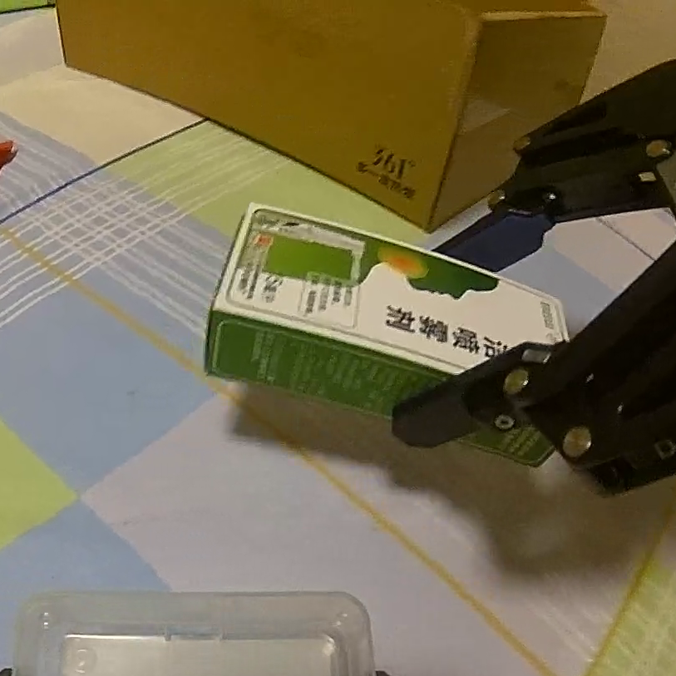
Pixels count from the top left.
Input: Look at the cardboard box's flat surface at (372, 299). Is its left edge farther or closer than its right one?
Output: Closer
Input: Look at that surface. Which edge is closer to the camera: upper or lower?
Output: Lower
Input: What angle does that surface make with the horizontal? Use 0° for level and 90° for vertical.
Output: 4°
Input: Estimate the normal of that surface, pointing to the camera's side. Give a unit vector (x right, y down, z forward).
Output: x=0.24, y=-0.64, z=-0.73
